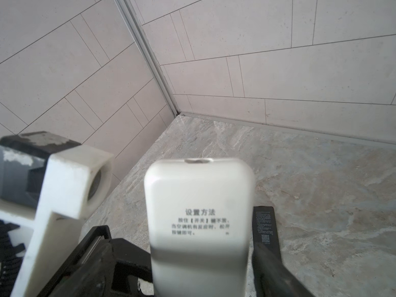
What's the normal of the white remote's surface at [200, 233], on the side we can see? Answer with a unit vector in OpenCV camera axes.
(0.04, 0.24, -0.97)
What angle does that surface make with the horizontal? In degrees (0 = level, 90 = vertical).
62 deg.
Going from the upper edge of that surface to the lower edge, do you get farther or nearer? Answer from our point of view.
Farther.
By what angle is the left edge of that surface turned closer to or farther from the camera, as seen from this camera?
Closer to the camera by 3 deg.
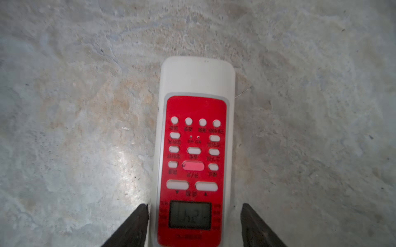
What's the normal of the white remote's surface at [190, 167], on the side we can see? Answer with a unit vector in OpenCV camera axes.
(0.10, -0.15, -0.98)
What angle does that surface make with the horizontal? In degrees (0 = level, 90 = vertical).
1 deg.
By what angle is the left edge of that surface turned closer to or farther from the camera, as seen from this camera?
Closer to the camera by 3 deg.
